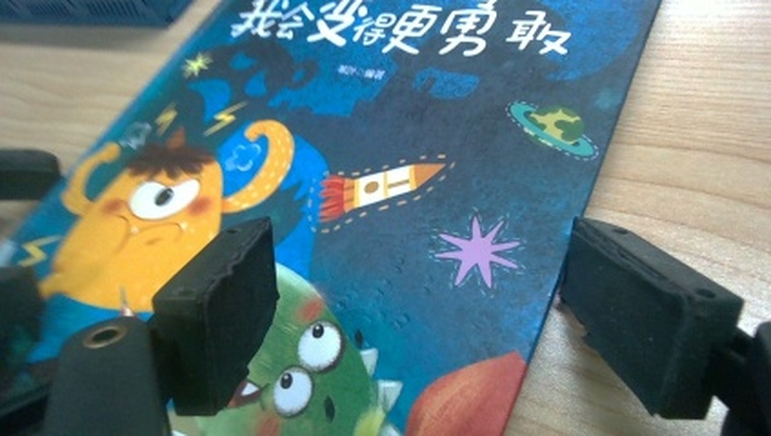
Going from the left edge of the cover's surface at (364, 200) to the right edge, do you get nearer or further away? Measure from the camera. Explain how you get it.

Normal (right, down, forward): (-0.30, -0.47, -0.83)
Result: Nearer.

